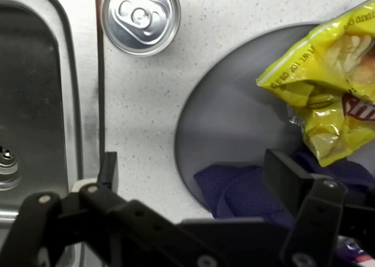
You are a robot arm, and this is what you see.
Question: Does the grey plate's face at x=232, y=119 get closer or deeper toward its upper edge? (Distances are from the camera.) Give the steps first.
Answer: Normal (right, down, forward): x=0.15, y=0.44, z=-0.88
Result: closer

